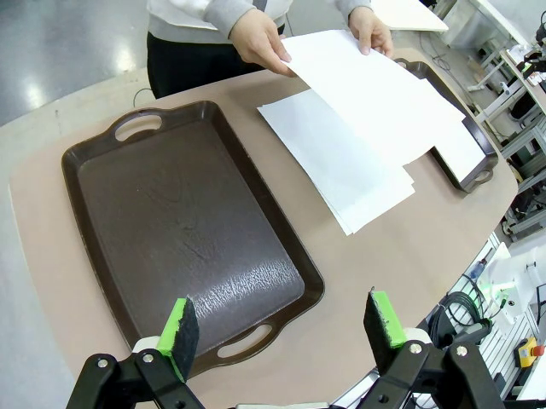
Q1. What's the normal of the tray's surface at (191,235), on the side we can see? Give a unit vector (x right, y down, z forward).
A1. (0.26, -0.38, -0.89)

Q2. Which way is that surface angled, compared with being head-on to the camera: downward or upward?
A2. Upward

